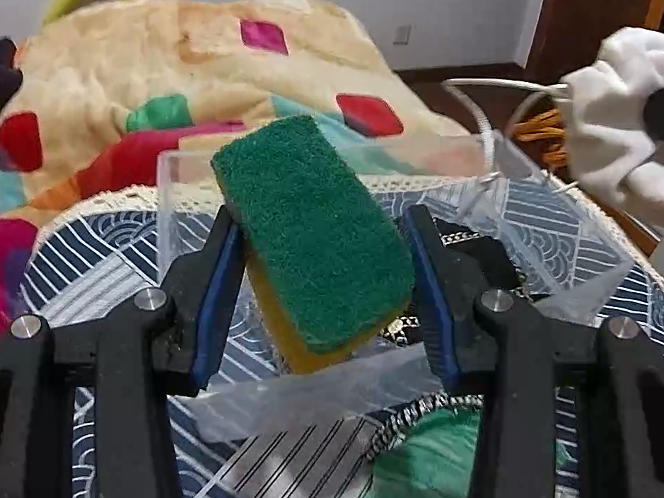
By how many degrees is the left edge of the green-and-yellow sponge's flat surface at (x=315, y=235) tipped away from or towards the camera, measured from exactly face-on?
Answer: away by 3°
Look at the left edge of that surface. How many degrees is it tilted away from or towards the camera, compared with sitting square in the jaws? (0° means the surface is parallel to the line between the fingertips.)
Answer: away by 2°
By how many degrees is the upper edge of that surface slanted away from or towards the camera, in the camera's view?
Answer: away by 14°
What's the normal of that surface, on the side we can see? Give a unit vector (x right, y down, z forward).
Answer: x=-0.01, y=-0.22, z=-0.98
